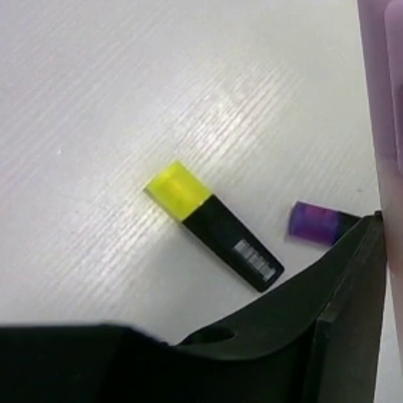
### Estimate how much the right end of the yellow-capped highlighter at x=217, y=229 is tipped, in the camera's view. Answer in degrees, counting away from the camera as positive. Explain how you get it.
Ends: right x=274, y=281; left x=158, y=174
Axis, left to right (right, down, forward): x=0.70, y=0.71, z=0.02
Result: 4

